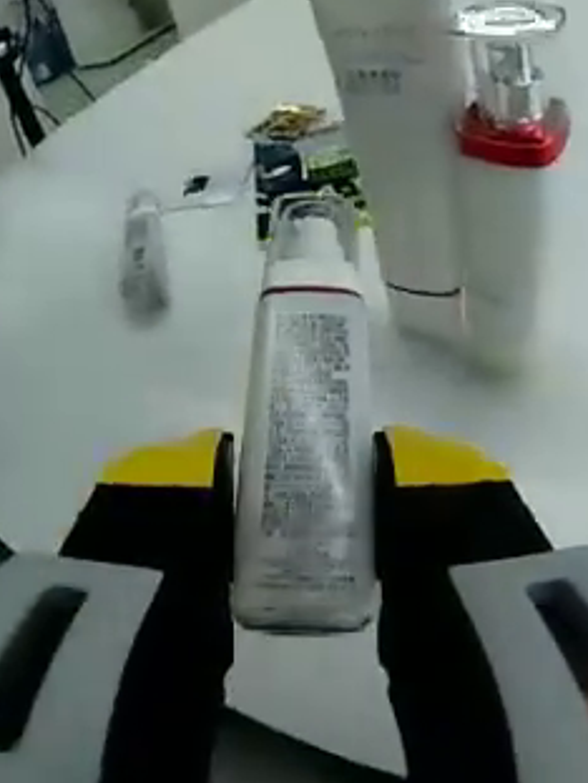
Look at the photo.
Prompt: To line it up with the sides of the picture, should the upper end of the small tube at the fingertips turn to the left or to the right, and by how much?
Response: turn it left by 2 degrees

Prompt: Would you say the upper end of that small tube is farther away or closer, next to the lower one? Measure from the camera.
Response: farther away

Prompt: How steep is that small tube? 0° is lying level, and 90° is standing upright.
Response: 0 degrees

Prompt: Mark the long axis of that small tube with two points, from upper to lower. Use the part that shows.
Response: (313, 194) and (297, 631)

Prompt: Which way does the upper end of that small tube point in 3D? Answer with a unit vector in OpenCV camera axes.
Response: [0.05, -0.83, 0.56]

